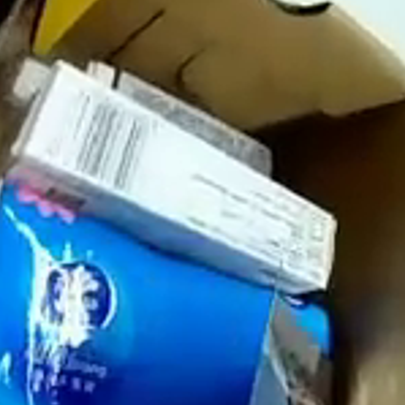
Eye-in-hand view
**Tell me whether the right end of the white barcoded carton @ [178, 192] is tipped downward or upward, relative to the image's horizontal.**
down

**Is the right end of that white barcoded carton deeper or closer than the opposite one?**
deeper

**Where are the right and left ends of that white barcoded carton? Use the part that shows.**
[333, 269] and [26, 118]

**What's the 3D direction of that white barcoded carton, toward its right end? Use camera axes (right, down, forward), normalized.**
(0.77, 0.39, 0.50)

